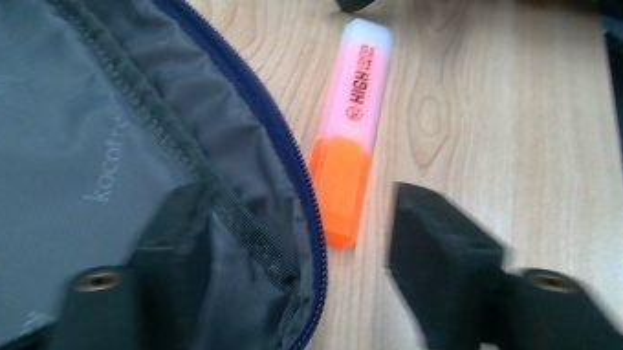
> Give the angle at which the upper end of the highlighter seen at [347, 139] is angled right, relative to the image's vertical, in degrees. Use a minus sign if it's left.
9
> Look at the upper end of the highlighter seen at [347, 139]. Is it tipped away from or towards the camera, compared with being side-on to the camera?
away
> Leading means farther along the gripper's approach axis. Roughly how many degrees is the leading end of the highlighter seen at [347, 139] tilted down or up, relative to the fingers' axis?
45 degrees up
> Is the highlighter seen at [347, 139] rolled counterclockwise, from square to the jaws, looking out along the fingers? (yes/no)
no
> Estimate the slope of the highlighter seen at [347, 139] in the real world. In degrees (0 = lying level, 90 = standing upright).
0 degrees
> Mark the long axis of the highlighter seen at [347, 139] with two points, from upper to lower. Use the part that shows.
[366, 19] and [331, 245]
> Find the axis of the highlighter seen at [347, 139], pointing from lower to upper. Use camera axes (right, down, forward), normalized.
(0.16, -0.81, 0.56)
